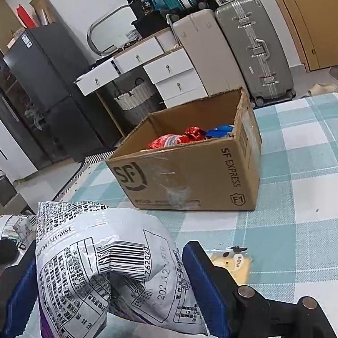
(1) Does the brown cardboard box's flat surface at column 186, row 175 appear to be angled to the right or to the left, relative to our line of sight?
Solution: Left.
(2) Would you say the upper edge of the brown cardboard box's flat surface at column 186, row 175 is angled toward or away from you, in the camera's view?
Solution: Toward.
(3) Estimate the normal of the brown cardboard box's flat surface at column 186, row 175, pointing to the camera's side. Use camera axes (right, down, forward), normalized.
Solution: x=-0.41, y=0.59, z=-0.69
